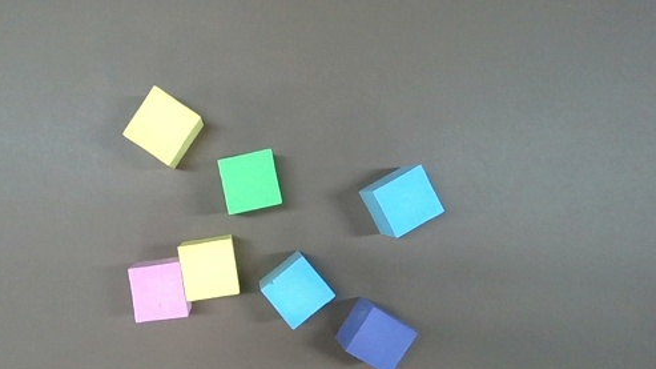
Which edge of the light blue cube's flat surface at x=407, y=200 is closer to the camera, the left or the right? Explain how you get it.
Normal (right, down, forward): x=0.18, y=-0.01, z=-0.98
Result: left

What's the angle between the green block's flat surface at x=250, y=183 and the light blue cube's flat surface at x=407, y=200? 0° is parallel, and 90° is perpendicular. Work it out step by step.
Normal (right, down, forward): x=0.19, y=-0.01, z=-0.98
Other normal: x=0.18, y=-0.01, z=-0.98
Result: 1°

